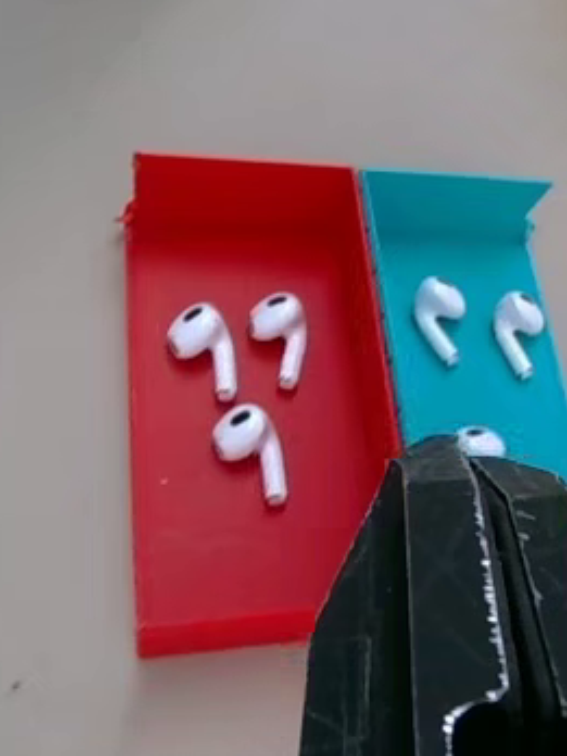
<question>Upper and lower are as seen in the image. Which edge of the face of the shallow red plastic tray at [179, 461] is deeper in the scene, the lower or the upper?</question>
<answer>upper</answer>
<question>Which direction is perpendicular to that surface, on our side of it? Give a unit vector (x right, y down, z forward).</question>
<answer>x=0.12, y=-0.48, z=-0.87</answer>
